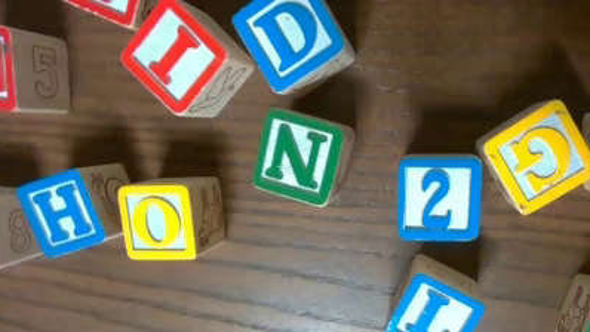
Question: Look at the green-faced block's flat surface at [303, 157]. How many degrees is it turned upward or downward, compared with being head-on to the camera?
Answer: downward by 3 degrees

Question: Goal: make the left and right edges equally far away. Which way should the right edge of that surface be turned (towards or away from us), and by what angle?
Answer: turn it away from us by 14 degrees

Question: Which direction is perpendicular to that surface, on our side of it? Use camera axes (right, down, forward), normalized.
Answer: (-0.25, 0.07, -0.96)

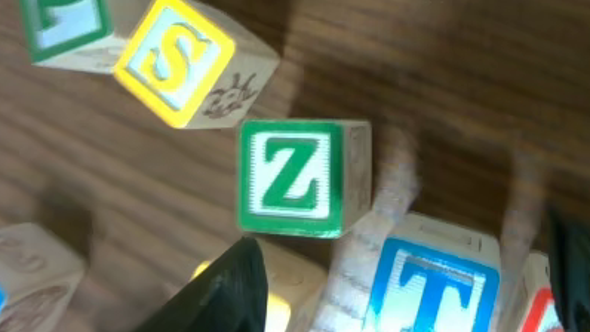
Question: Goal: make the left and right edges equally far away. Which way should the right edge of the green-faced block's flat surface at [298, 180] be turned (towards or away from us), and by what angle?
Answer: turn it away from us by 23 degrees

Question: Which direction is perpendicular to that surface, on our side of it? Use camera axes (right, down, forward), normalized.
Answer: (-0.39, 0.08, -0.92)

